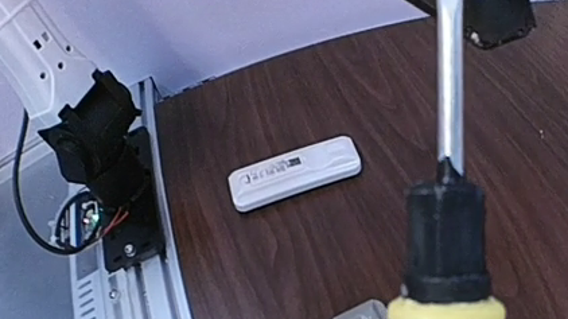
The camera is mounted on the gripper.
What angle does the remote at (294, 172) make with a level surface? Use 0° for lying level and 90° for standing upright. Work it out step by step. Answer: Ends: right (358, 153); left (230, 194)
Axis, left to right (right, down, forward): [0.95, -0.29, 0.04]
Up: [-0.20, -0.67, -0.71]
Result: 2°
